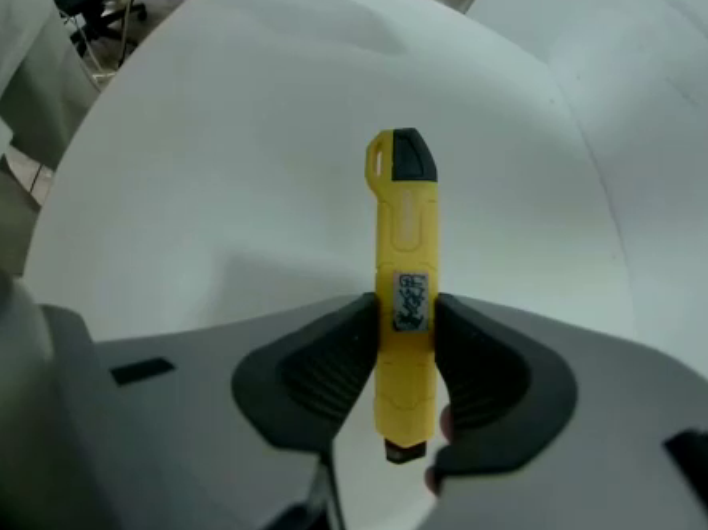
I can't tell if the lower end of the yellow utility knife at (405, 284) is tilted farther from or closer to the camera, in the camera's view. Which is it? Farther from the camera.
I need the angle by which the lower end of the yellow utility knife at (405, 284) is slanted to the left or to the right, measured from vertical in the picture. 0°.
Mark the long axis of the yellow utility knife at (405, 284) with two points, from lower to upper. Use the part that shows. (405, 462) and (405, 128)
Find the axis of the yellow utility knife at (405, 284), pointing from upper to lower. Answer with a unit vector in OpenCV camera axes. x=-0.02, y=1.00, z=0.09
